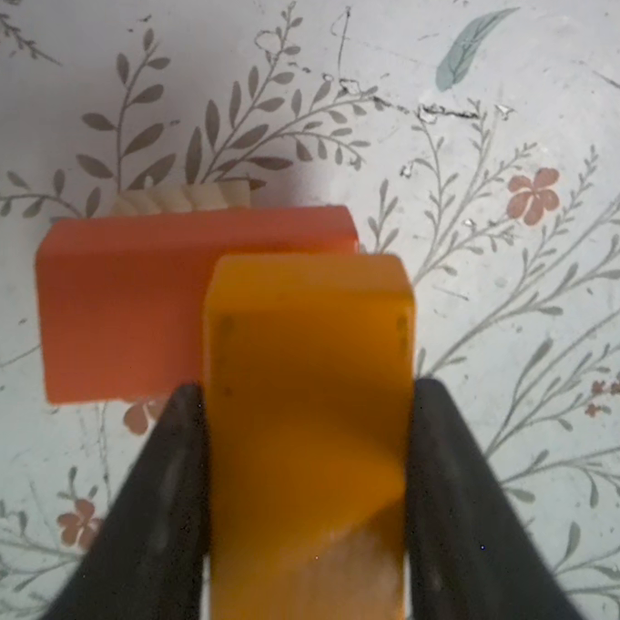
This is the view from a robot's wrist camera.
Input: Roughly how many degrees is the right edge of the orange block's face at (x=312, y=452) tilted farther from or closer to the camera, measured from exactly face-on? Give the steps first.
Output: Normal (right, down, forward): [0.01, 0.43, -0.90]
Result: 1° farther.
